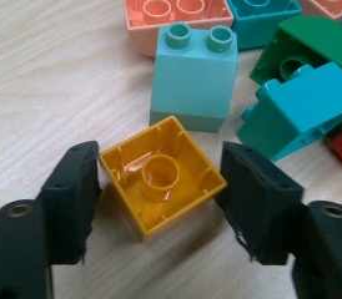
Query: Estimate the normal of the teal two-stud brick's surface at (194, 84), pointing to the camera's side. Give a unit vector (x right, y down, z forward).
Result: x=0.03, y=0.35, z=-0.93
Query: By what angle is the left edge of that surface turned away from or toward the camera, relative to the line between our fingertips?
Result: 5° away
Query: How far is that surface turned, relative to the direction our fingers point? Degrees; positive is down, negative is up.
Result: 3
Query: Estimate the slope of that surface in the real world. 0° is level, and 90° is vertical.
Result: 46°
